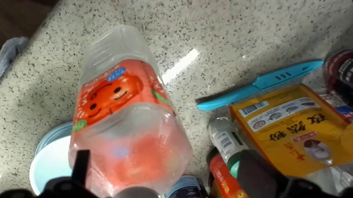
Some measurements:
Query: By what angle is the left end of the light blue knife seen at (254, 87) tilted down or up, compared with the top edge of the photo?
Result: 22° down
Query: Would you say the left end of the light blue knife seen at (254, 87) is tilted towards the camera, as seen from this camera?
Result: yes
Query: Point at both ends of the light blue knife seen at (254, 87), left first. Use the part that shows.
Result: (199, 110) and (322, 59)
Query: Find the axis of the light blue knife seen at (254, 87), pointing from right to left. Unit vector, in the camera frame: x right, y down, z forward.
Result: [-0.92, 0.39, -0.07]
